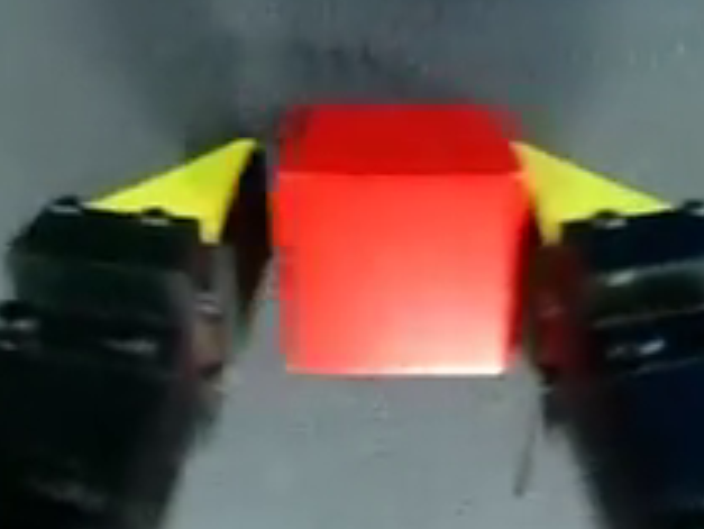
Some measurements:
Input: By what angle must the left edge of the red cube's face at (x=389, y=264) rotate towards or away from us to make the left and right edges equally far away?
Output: Turn it 1° towards us.
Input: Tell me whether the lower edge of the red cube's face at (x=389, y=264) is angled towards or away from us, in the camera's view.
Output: Away.
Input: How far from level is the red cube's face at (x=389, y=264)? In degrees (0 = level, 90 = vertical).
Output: 1°.
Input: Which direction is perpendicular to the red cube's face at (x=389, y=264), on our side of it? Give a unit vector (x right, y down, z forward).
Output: (-0.07, 0.46, -0.89)
